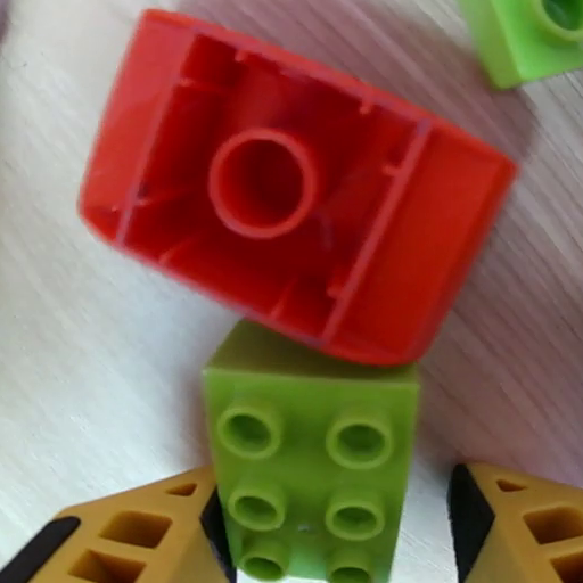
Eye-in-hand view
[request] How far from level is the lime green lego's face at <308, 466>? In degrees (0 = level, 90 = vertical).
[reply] 3°
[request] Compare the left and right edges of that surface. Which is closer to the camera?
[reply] right
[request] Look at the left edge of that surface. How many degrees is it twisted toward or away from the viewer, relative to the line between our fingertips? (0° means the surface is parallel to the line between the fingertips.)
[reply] away by 5°
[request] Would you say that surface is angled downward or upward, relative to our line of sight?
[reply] down
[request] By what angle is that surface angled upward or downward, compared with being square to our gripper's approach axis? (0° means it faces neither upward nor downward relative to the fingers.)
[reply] up by 17°
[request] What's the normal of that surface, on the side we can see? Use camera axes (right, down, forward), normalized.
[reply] [-0.18, 0.26, -0.95]
